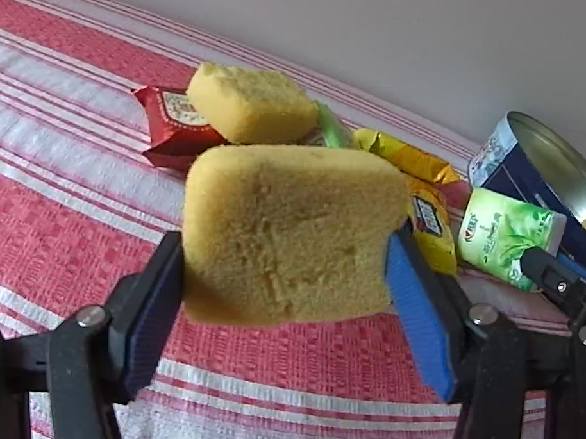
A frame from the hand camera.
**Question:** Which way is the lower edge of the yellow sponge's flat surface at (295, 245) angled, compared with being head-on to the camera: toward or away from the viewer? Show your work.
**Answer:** Normal (right, down, forward): x=0.22, y=0.39, z=-0.90
Result: away

